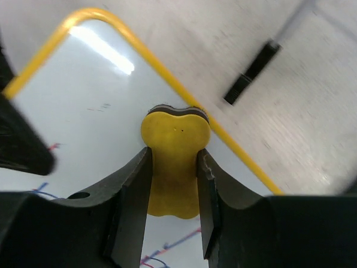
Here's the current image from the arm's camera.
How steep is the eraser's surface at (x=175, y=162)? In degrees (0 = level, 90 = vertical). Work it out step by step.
Normal (right, down, forward): x=-0.05, y=0.34, z=-0.94
Up: x=-0.25, y=0.01, z=-0.97
Result: 22 degrees.
